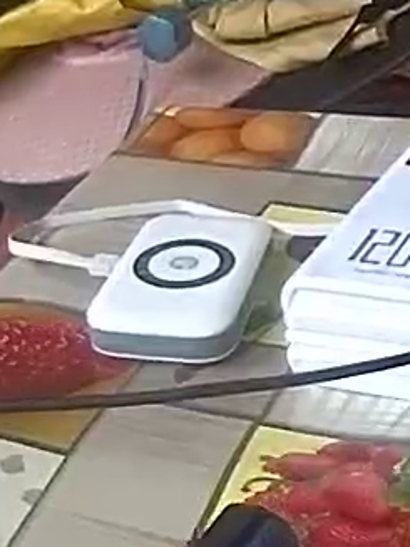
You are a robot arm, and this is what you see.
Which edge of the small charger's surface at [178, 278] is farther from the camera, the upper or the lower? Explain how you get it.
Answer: Normal (right, down, forward): [-0.10, -0.87, -0.48]
Result: Upper
